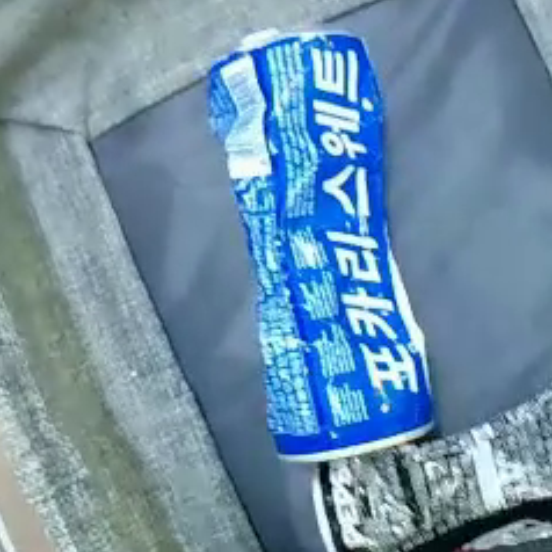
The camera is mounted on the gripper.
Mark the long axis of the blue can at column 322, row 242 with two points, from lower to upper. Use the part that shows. column 365, row 451 and column 281, row 32
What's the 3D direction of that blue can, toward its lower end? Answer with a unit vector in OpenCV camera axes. (0.20, 0.98, -0.04)
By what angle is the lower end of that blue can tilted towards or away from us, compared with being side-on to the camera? 4 deg towards.
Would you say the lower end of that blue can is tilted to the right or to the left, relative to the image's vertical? Right.
